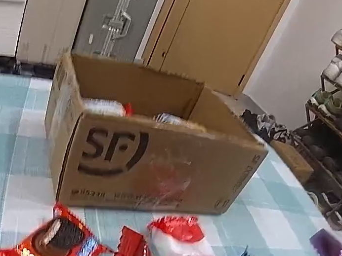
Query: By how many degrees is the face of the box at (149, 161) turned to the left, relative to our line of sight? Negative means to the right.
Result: -19
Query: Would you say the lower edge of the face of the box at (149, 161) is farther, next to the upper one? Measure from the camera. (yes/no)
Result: yes
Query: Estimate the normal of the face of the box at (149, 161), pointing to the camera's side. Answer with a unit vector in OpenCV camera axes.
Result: x=0.31, y=0.50, z=-0.81
